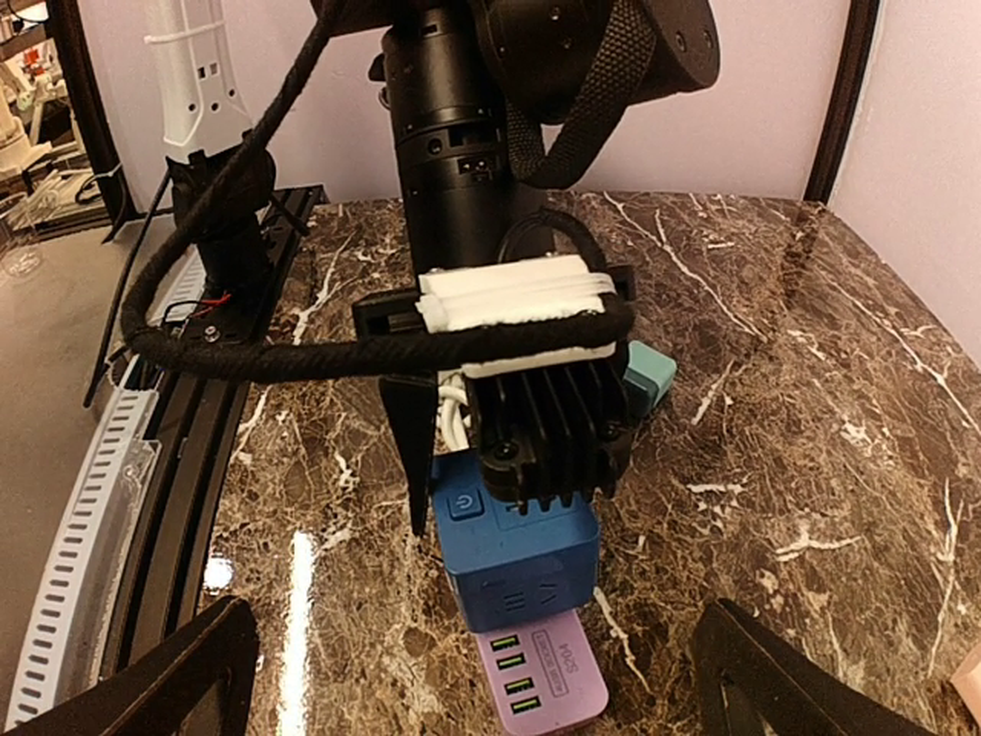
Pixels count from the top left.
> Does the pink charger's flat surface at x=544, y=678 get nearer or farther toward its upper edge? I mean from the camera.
Farther
